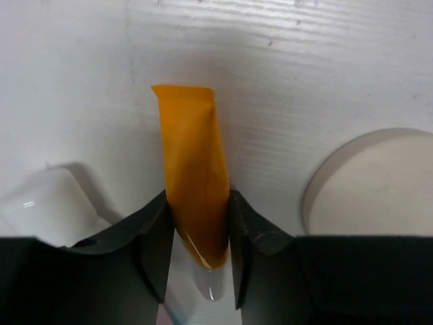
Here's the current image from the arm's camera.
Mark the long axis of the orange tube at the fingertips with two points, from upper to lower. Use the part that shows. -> <183, 82> and <208, 268>
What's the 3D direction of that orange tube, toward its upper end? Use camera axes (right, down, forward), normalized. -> x=-0.10, y=-0.94, z=-0.33
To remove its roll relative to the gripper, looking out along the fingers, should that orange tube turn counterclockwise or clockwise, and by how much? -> Turn it clockwise by 7°.
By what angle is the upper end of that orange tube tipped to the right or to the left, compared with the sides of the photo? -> To the left by 8°.
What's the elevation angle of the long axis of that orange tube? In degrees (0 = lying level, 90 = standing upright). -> 5°.
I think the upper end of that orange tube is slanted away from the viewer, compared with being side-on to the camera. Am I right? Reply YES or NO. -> NO
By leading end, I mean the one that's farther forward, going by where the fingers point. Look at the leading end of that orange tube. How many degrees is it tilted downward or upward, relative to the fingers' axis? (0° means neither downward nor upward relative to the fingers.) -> Upward by 59°.
